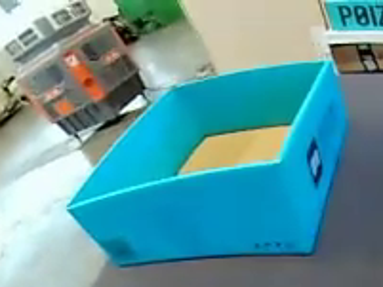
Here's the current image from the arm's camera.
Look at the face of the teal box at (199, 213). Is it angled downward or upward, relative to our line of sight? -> Downward.
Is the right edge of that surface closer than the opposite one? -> Yes.
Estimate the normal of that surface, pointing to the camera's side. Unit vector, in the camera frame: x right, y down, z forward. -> (-0.31, 0.56, -0.77)
